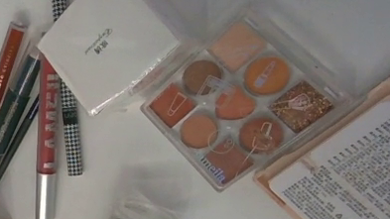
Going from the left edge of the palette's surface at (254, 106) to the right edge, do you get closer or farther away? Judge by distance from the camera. closer
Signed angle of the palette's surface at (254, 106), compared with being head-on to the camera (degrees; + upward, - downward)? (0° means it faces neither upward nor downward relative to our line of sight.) -3
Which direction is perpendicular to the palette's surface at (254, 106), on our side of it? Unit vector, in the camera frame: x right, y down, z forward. (-0.25, 0.05, -0.97)
